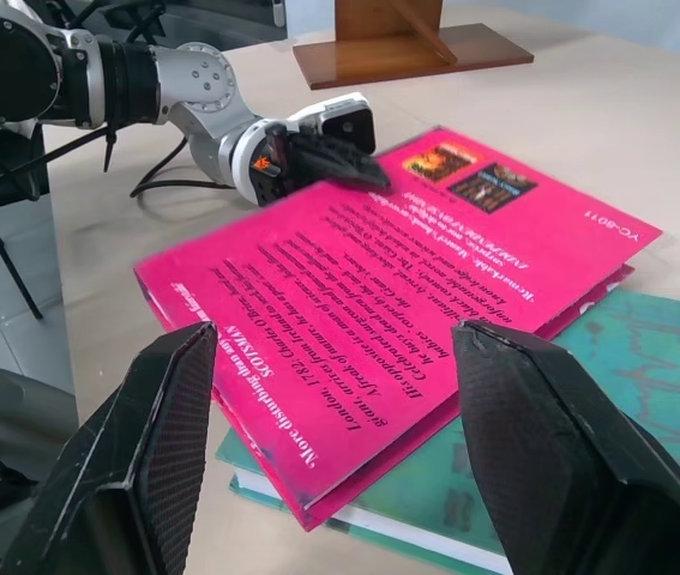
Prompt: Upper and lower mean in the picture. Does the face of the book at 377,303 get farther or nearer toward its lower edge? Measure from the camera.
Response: Nearer

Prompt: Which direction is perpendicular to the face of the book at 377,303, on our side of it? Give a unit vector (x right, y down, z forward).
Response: [-0.01, -0.73, -0.69]

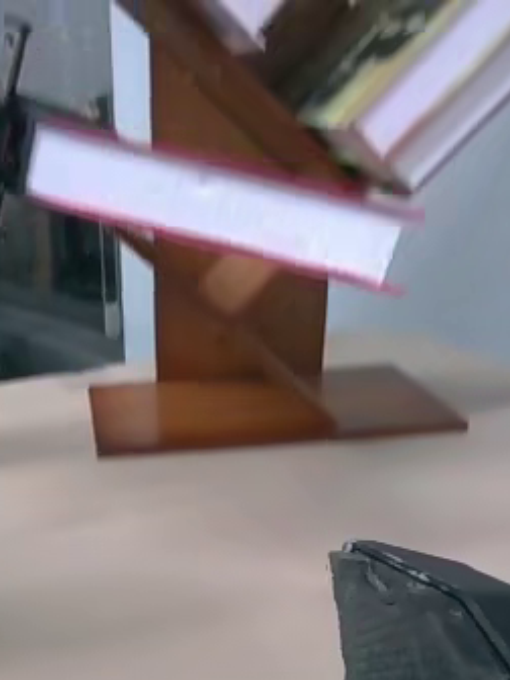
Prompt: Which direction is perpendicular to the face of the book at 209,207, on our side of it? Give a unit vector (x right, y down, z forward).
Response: [-0.04, 0.08, -1.00]

